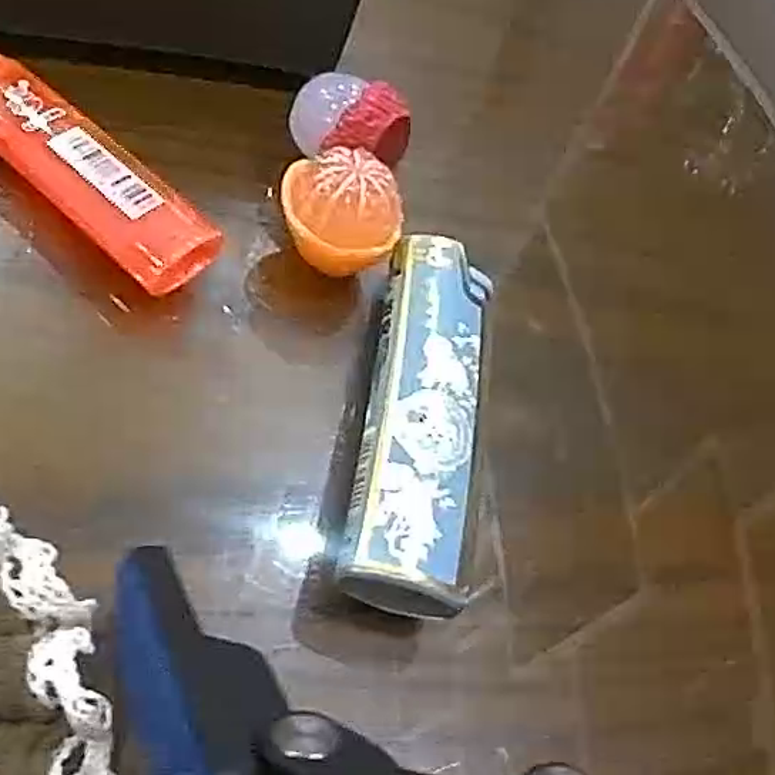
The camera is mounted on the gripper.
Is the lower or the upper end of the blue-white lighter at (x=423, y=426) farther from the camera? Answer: upper
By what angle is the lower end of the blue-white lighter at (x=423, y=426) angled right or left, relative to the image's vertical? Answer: 7° left
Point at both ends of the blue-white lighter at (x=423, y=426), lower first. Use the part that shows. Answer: (x=392, y=614) and (x=441, y=236)
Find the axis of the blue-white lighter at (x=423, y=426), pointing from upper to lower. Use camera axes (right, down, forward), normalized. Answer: x=-0.12, y=0.78, z=-0.62
